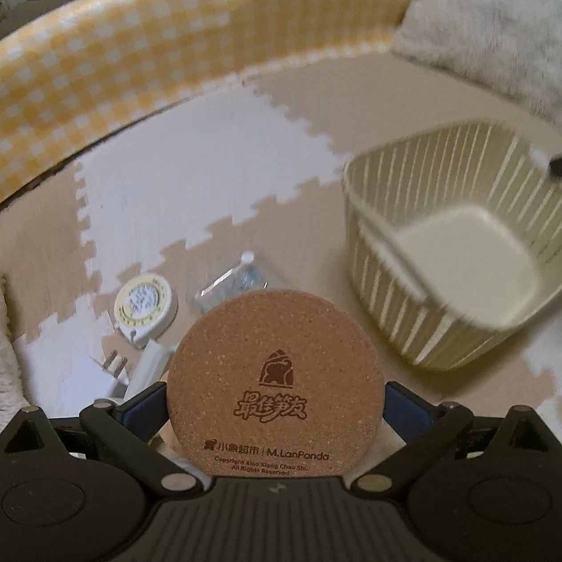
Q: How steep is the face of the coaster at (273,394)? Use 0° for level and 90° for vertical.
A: 22 degrees.
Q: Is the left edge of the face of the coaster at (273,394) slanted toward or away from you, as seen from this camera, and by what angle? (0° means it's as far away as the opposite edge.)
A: 2 degrees away.
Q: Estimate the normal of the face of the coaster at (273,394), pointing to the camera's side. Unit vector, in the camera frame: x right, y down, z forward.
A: (-0.01, -0.18, -0.98)
